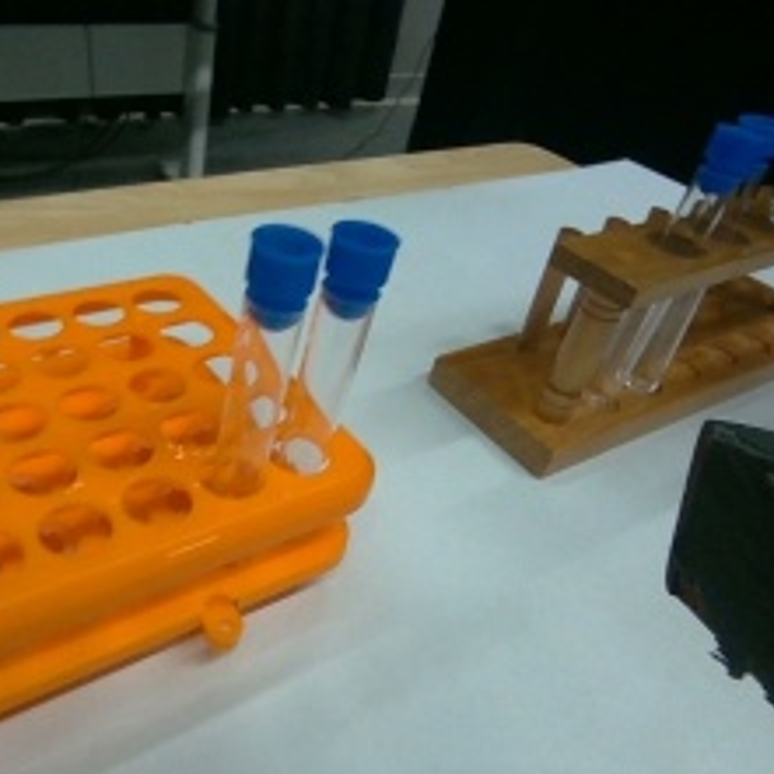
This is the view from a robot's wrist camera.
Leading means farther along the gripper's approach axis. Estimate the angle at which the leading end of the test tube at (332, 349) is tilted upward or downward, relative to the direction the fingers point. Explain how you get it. Ends: lower (294, 470); upper (372, 223)
Axis, upper to lower (right, down, forward): (-0.29, 0.76, 0.58)
Fingers: (-0.18, -0.26, 0.95)
Result: Down by 66°
